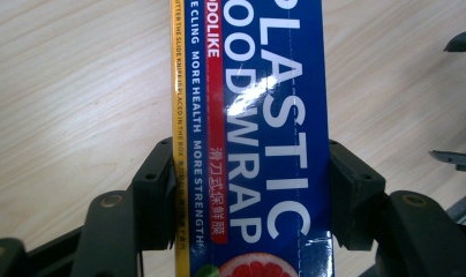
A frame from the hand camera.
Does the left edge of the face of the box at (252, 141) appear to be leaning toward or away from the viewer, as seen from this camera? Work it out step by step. Normal (right, down, forward): [0.11, -0.10, -0.99]
Result: toward
